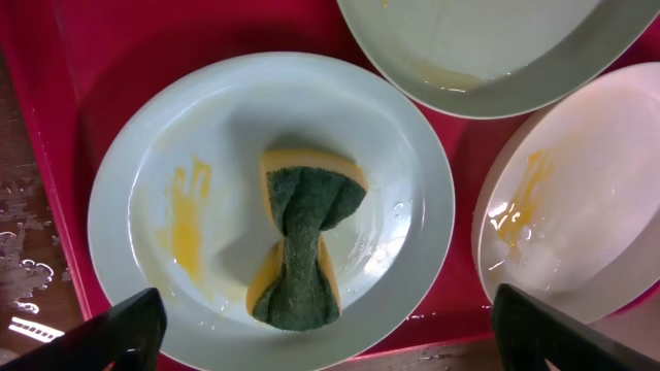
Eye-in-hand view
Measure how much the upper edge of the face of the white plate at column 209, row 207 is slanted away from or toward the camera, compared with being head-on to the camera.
toward the camera by 24 degrees
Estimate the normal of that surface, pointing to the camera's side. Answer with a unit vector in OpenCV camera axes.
x=0.21, y=0.35, z=-0.91
